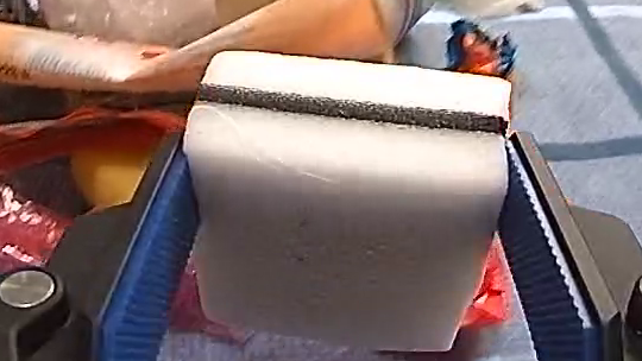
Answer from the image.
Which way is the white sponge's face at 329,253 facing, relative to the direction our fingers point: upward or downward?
down
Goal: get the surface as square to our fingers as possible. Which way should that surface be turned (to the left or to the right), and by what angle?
turn it right by 8 degrees
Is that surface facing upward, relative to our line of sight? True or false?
false
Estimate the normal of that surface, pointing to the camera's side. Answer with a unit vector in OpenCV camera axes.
(-0.16, 0.74, -0.65)
